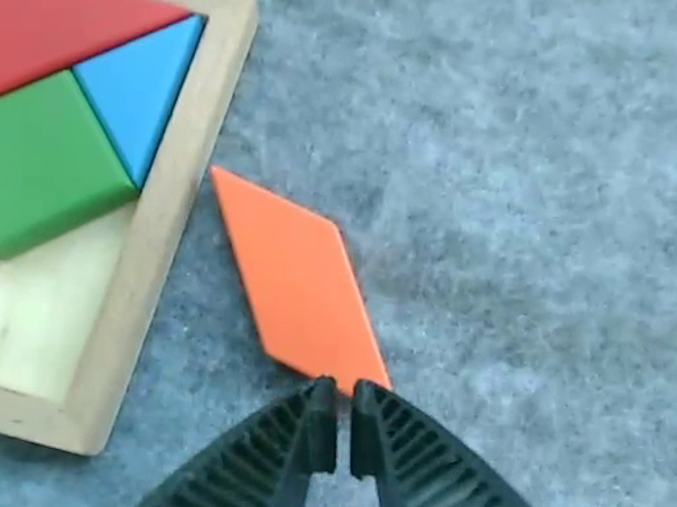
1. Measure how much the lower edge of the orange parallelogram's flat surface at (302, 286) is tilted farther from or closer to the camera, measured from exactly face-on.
9 degrees closer
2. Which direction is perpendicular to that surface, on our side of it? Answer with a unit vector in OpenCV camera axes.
x=0.04, y=-0.20, z=-0.98
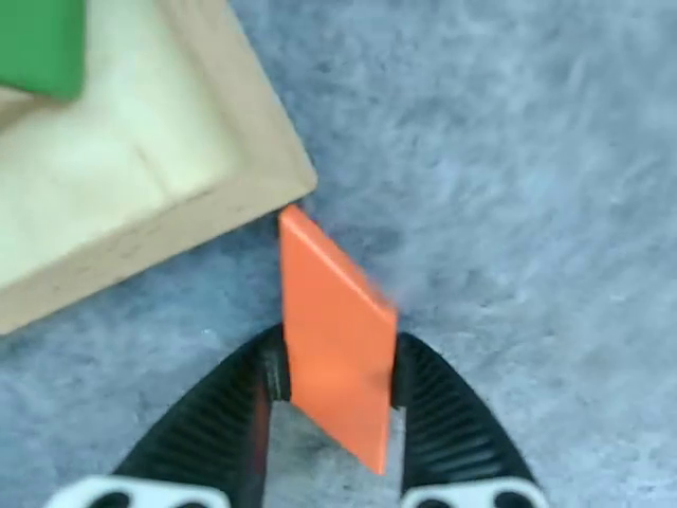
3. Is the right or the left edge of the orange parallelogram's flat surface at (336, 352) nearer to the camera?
right
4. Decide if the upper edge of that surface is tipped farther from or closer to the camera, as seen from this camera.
closer
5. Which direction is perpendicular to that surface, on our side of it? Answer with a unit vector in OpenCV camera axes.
x=-0.19, y=0.41, z=-0.89
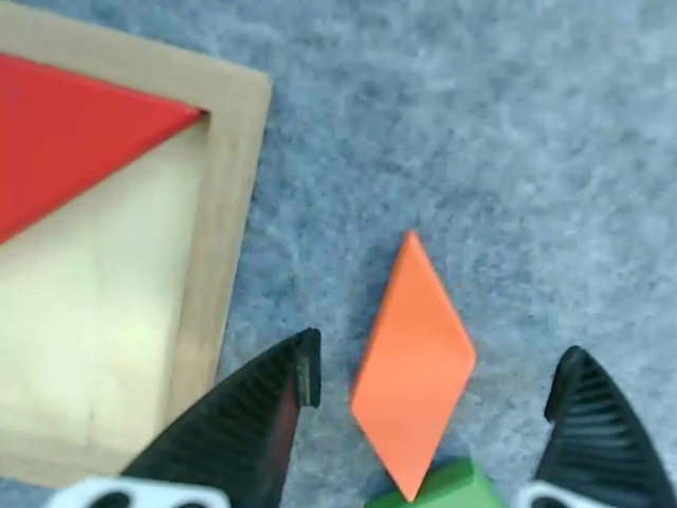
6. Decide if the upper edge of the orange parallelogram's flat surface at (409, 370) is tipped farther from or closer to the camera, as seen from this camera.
closer
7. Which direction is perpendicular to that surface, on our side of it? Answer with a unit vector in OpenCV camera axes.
x=-0.05, y=0.31, z=-0.95
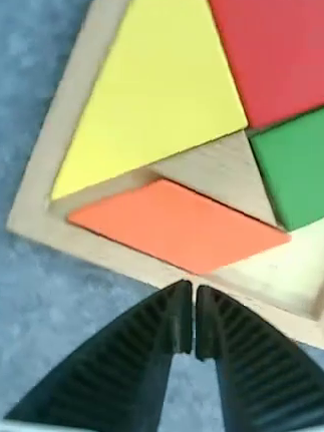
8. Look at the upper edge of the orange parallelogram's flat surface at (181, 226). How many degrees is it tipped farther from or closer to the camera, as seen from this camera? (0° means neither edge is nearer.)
14 degrees closer
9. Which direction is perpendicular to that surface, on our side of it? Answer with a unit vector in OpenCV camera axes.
x=-0.03, y=0.21, z=-0.98
